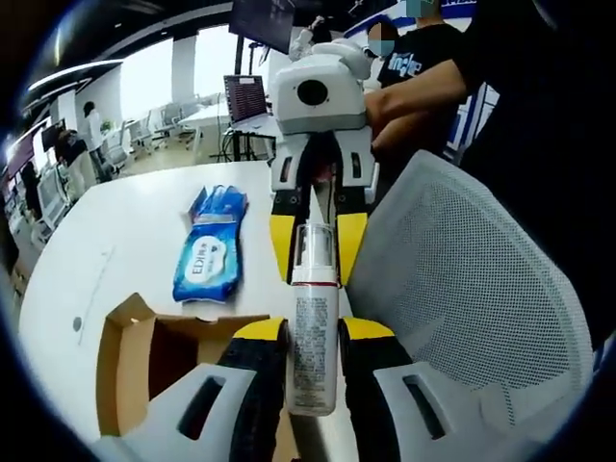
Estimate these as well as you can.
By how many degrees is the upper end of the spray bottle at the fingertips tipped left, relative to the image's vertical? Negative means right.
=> -2
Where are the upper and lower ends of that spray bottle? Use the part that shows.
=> <316, 224> and <310, 416>
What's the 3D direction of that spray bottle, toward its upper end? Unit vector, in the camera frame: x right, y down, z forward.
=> [0.04, -0.87, 0.49]
